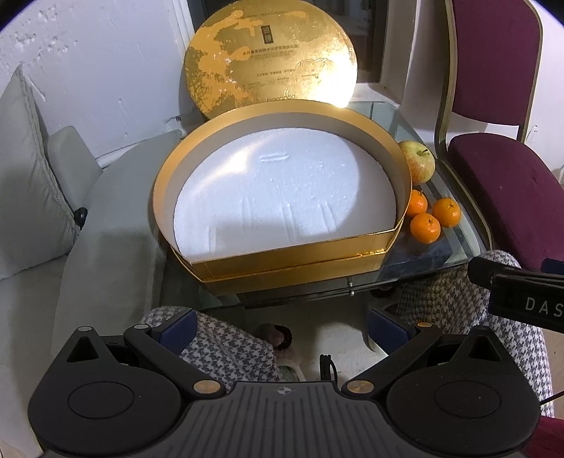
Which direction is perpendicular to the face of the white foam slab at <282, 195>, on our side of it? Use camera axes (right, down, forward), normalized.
[-0.09, -0.56, -0.82]
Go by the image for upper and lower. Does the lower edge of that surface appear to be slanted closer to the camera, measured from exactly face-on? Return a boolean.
true
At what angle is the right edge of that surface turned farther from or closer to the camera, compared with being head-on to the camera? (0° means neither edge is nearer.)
7° closer
